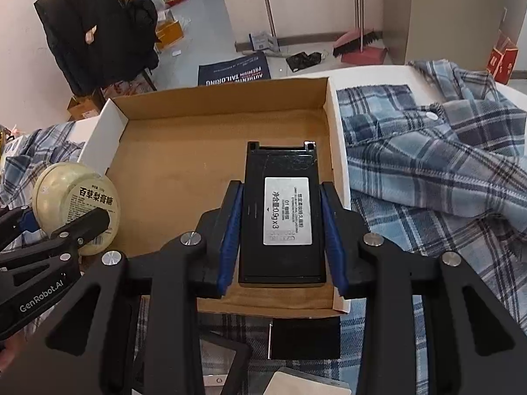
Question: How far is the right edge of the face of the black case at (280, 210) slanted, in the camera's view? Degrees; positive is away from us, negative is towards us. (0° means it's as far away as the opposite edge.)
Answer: -1

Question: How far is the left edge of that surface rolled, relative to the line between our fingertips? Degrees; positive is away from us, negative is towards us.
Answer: 2

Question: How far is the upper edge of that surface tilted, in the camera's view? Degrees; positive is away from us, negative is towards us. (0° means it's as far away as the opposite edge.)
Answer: 21

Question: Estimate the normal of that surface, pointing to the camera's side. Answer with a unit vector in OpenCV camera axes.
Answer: (-0.07, -0.40, -0.91)

